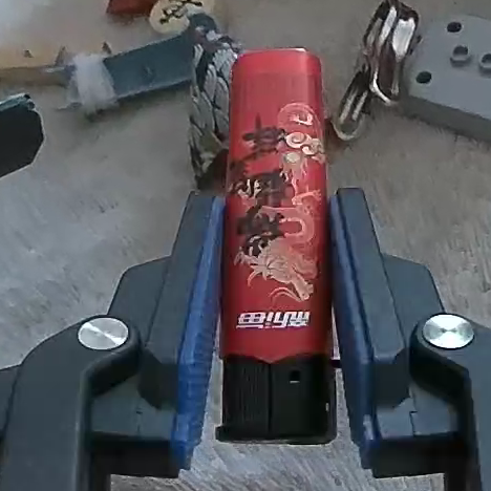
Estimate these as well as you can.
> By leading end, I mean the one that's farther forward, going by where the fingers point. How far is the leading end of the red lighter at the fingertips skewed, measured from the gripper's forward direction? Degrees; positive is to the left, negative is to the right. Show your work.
Ends: upper (276, 48); lower (276, 444)
Axis, lower to upper (right, down, forward): [0.03, -0.91, 0.41]
Fingers: [0.05, -0.54, 0.84]
Result: 0
